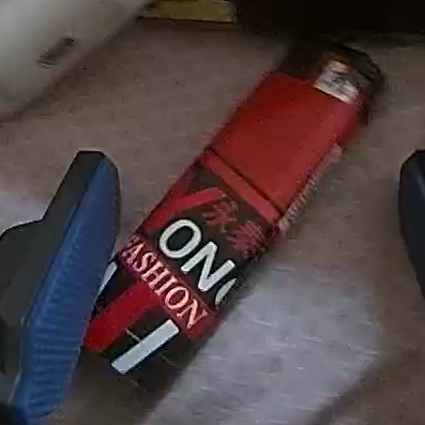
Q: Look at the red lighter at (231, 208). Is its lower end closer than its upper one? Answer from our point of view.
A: yes
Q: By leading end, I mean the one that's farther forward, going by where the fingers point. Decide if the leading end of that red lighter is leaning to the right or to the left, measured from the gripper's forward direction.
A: right
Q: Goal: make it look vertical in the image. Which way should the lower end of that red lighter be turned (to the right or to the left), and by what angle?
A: turn it right by 37 degrees
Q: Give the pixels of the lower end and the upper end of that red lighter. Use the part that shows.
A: (109, 367) and (349, 43)
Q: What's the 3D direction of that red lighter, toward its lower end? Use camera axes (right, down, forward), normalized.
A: [-0.59, 0.79, -0.16]
